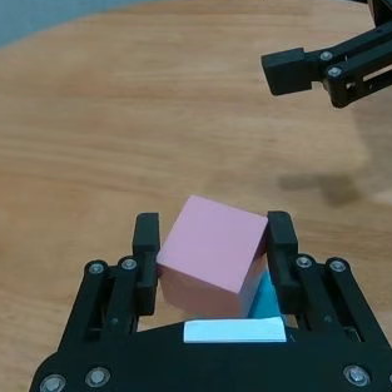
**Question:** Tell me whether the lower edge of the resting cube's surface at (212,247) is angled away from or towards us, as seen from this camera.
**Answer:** Towards us.

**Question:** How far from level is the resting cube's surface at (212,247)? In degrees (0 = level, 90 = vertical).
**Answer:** 5°.

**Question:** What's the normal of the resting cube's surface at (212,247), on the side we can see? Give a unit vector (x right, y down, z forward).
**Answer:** (-0.07, -0.59, -0.80)

